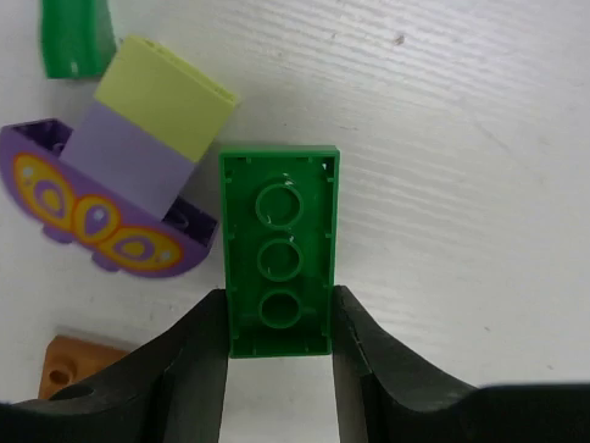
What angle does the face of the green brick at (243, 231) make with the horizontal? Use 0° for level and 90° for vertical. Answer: 5°
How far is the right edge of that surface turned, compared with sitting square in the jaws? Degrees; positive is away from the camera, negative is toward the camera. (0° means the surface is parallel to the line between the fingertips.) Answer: 8
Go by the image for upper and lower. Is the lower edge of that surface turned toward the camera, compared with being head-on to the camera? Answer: no
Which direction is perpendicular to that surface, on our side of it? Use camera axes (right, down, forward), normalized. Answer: (0.13, 0.27, -0.95)
